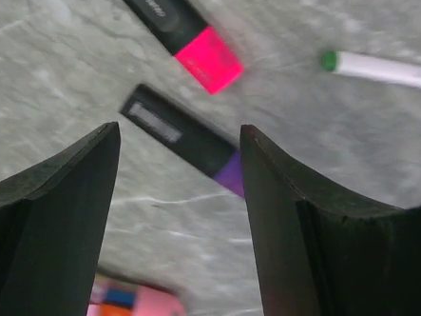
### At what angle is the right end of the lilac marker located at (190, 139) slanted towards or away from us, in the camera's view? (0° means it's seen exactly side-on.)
Away by 12°.

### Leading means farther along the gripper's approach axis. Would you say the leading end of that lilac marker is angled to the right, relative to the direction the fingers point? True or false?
False.

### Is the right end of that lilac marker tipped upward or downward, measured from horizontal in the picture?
Down.

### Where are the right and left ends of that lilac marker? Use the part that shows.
(252, 184) and (129, 95)

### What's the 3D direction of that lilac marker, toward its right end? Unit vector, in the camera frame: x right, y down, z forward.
[0.79, 0.56, 0.26]

